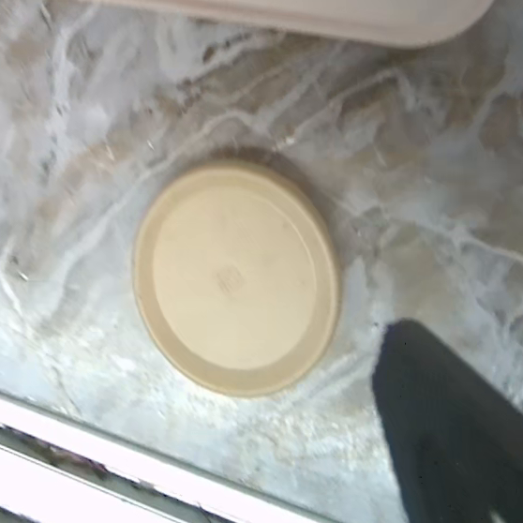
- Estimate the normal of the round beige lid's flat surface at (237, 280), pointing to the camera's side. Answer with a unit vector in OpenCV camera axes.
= x=-0.05, y=0.21, z=-0.98
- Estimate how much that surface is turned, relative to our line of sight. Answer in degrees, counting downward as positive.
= 13
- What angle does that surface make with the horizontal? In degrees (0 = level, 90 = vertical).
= 3°
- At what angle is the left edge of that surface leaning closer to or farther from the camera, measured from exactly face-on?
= farther by 5°
